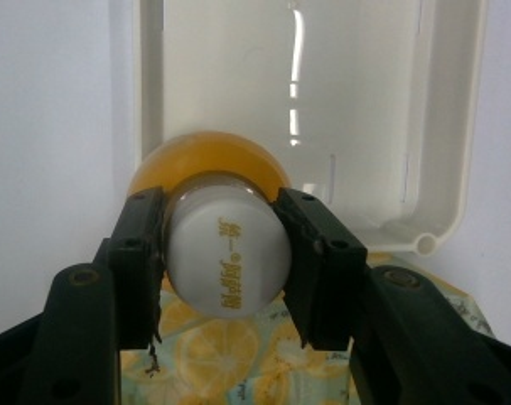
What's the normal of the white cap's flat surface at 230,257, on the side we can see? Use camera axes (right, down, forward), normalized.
[0.20, 0.18, -0.96]

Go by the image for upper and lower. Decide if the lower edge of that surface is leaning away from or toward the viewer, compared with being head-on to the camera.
Away from the viewer

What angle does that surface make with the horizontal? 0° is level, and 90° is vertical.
2 degrees

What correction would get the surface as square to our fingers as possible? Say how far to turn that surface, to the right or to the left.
Turn it to the left by 1 degree

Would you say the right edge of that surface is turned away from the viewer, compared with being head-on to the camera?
Yes

